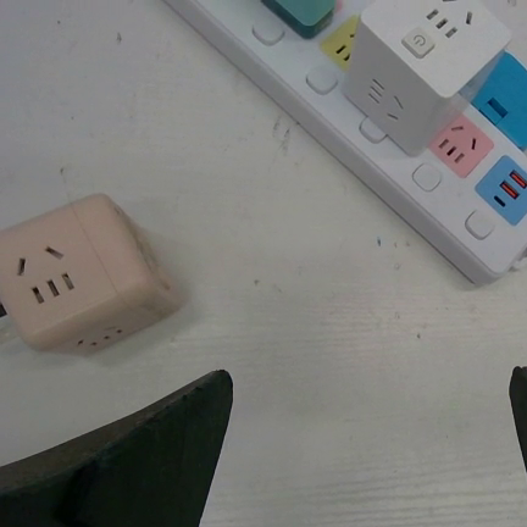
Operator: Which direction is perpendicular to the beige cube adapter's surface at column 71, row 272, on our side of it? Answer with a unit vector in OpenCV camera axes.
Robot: (-0.04, -0.22, -0.97)
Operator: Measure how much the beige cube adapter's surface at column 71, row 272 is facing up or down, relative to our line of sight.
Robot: 12 degrees up.
